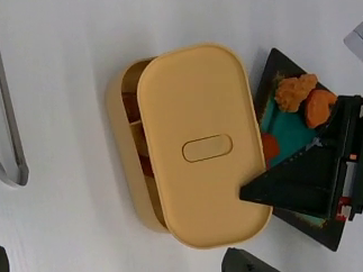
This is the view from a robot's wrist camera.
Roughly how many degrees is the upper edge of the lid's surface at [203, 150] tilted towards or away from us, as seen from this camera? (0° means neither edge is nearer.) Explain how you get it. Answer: Normal (right, down, forward): x=0.07, y=-0.10, z=-0.99
Result: Away by 4°
